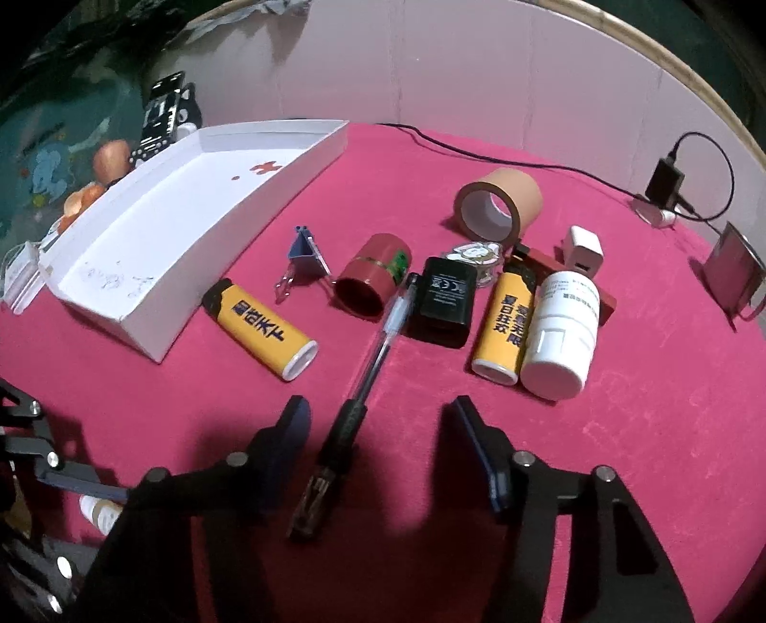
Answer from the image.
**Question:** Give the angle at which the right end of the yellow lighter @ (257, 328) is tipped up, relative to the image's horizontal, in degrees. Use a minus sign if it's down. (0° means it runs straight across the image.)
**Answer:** -39

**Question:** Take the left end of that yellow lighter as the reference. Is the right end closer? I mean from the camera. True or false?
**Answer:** True.

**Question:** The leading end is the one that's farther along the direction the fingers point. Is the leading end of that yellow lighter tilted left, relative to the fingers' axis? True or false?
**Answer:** True.

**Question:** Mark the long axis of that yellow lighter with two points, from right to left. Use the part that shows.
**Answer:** (307, 367) and (209, 288)

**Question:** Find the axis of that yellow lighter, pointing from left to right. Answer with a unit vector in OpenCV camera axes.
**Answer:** (0.82, 0.45, -0.35)

